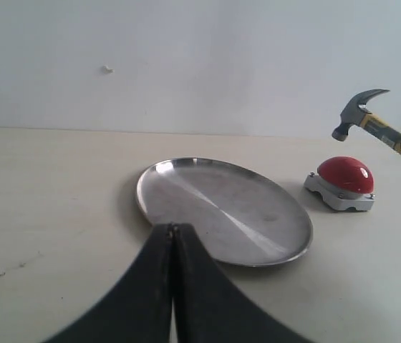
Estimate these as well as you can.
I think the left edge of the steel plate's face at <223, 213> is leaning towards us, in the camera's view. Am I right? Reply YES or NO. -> YES
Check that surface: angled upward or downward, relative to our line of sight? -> up
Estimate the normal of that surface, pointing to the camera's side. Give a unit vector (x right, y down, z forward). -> [0.20, -0.86, -0.47]
